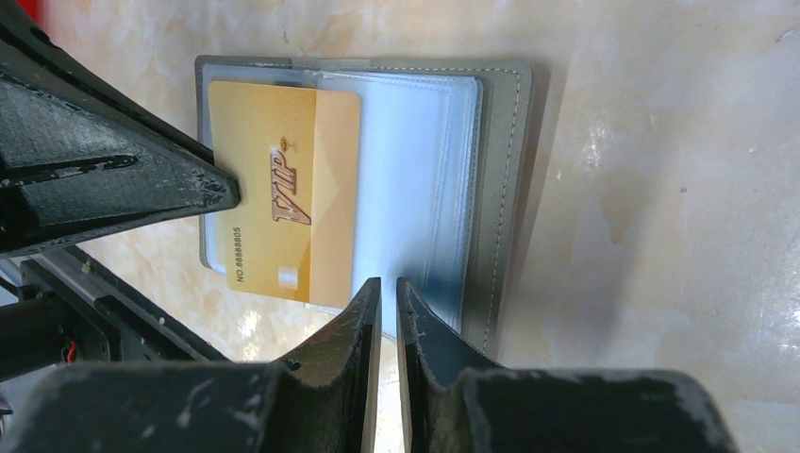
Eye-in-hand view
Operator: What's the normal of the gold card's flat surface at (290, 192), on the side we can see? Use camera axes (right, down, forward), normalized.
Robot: x=-0.25, y=0.27, z=-0.93
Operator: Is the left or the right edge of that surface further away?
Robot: The left edge
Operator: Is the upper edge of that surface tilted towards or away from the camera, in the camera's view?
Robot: Towards the camera
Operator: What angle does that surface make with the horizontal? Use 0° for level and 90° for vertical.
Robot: 20°
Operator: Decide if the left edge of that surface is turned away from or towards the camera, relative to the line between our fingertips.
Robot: Away from the camera
